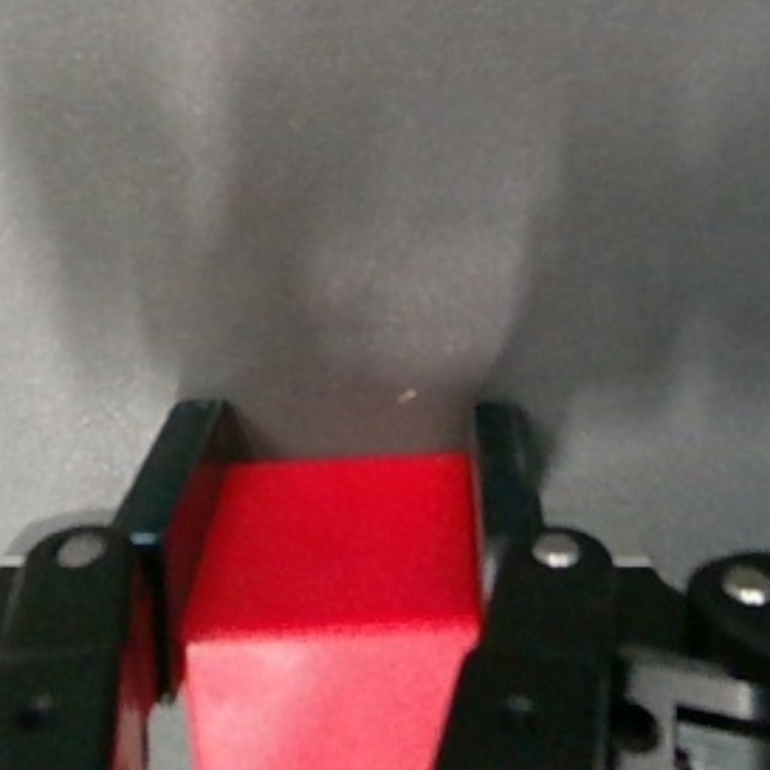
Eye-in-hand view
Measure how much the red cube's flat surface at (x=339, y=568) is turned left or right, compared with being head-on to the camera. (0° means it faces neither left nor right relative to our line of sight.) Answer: Left by 6 deg
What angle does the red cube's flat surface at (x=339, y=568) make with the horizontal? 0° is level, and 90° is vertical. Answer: 88 deg
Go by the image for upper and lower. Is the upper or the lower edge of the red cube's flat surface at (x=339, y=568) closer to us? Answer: Lower
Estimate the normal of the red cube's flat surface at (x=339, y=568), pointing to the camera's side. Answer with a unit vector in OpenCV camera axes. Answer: x=-0.05, y=-0.90, z=-0.44
